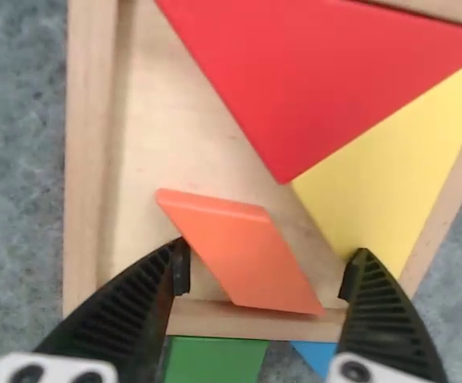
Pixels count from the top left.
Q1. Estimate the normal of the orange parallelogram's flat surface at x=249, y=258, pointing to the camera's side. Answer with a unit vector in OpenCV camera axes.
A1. [0.16, 0.40, -0.90]

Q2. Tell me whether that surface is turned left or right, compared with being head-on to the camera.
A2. right

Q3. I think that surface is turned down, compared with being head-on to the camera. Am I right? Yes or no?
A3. yes

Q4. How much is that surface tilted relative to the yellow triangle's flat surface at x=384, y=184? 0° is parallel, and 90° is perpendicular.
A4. 0°

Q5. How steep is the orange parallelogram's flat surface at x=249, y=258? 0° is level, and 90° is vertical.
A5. 0°

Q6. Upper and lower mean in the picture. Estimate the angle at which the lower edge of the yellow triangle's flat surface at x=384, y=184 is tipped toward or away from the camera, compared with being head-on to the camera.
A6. away by 26°

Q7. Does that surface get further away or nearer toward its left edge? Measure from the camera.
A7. nearer

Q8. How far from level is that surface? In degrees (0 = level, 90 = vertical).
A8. 1°

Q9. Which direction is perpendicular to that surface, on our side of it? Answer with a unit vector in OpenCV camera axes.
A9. [0.17, 0.39, -0.90]

